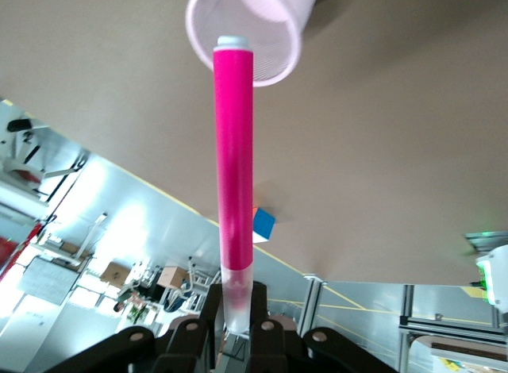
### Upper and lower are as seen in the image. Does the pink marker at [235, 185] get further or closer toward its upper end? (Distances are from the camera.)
closer

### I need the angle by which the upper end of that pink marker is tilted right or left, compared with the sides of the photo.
left by 1°

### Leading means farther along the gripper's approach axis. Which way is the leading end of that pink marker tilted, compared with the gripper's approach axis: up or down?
down

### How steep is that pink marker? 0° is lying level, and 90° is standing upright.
33°

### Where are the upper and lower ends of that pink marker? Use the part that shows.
[233, 36] and [237, 333]

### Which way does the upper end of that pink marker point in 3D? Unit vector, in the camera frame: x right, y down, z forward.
(0.01, -0.90, -0.44)

